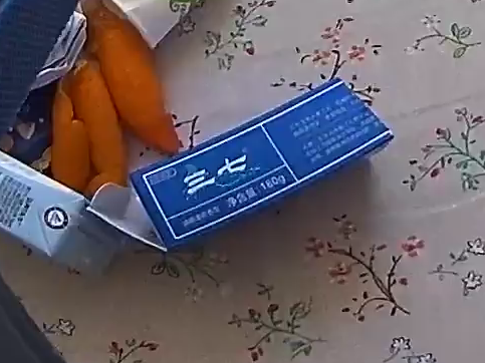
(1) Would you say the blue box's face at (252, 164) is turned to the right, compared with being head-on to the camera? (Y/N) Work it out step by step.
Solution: Normal (right, down, forward): [-0.17, -0.26, -0.95]
Result: N
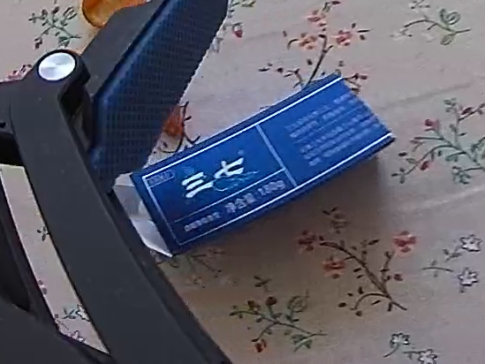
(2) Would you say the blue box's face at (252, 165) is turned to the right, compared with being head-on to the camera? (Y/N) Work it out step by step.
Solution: Normal (right, down, forward): [-0.24, -0.15, -0.96]
Result: N
